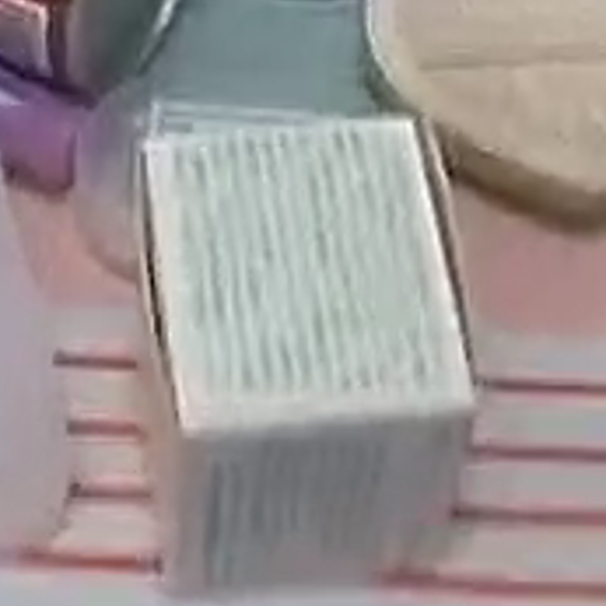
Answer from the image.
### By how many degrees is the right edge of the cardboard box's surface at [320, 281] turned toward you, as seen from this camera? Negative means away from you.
-4

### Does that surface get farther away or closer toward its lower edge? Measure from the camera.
Closer

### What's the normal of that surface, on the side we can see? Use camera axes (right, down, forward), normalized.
x=0.06, y=-0.53, z=-0.84

